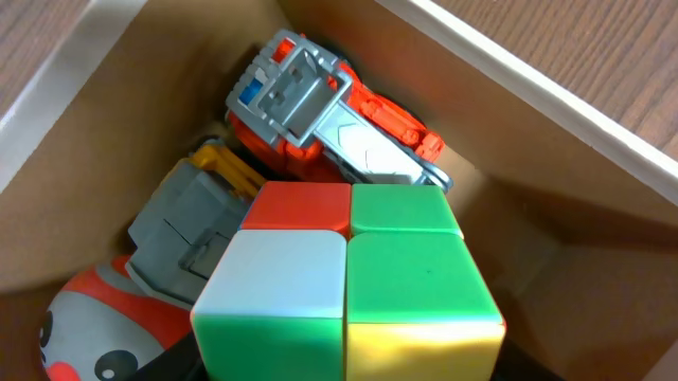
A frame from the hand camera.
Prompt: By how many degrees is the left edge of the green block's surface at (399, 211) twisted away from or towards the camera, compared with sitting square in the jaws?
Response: 0°

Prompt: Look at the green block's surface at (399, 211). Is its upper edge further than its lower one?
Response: yes

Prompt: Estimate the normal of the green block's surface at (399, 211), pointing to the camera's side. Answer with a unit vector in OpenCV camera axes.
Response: [0.00, -0.86, -0.52]

